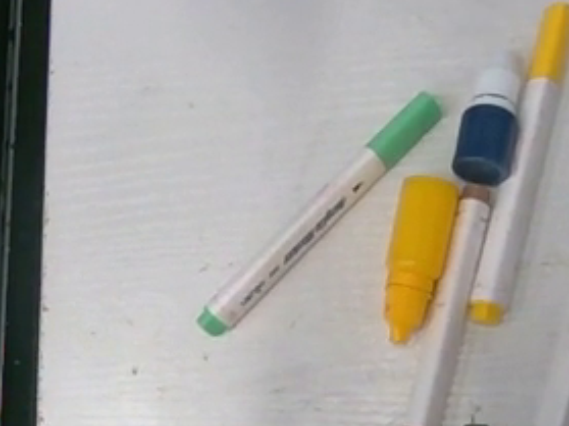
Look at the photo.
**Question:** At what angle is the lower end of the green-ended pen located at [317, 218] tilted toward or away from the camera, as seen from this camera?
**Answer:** 7 degrees toward

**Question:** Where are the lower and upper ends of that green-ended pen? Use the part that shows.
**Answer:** [205, 331] and [435, 100]

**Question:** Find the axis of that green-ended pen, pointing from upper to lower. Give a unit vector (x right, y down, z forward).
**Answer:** (-0.70, 0.70, -0.09)

